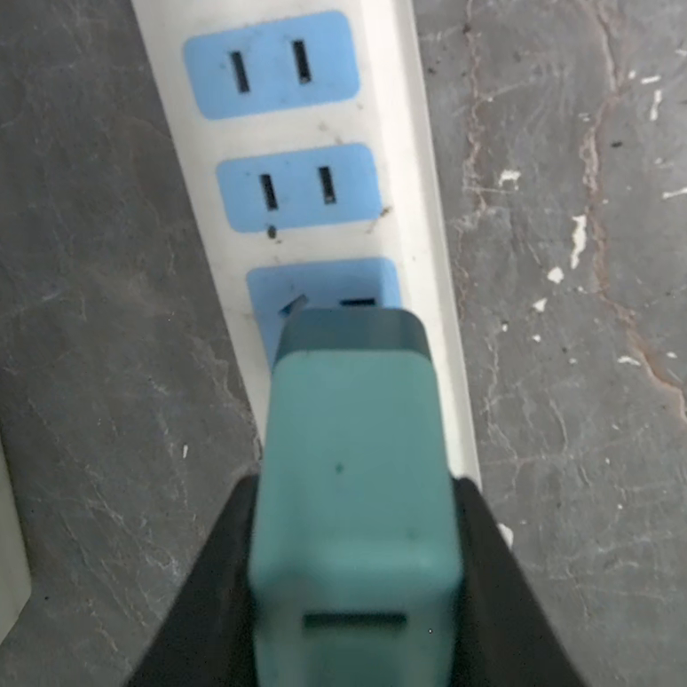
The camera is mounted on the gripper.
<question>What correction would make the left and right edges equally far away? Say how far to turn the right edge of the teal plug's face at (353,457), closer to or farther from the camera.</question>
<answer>Turn it 4° farther from the camera.</answer>
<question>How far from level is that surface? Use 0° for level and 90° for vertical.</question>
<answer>83°.</answer>
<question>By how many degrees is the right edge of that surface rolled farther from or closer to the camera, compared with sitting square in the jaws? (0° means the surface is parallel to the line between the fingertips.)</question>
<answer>3° closer to the camera.</answer>
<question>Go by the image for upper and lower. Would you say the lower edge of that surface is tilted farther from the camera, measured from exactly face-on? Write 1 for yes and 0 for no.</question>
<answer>0</answer>
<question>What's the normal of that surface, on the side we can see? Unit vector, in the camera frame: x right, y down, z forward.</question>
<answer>x=-0.06, y=-0.71, z=-0.70</answer>
